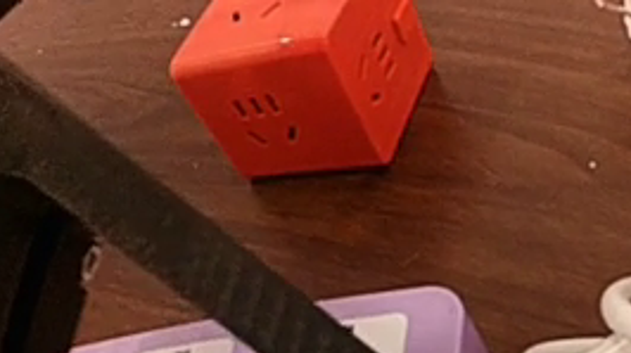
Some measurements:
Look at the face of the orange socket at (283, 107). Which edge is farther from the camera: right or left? left
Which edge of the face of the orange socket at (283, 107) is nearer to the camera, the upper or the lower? upper
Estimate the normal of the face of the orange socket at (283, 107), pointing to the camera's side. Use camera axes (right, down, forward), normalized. [-0.30, 0.74, -0.61]
